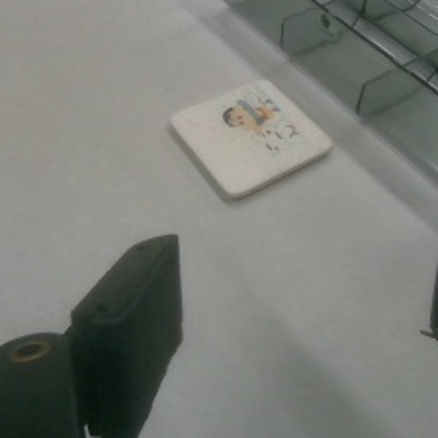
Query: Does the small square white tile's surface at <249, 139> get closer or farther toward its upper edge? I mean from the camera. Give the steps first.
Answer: Normal (right, down, forward): x=-0.02, y=-0.57, z=-0.82
Result: Farther
